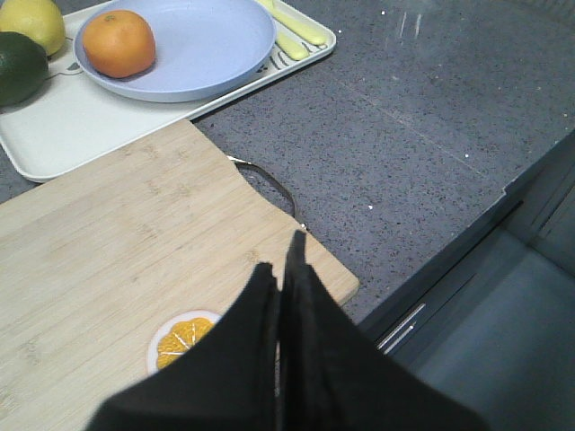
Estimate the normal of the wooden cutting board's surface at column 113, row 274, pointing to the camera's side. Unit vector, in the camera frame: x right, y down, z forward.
(0.02, -0.62, -0.79)
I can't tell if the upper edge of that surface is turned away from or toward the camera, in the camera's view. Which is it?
Away from the camera
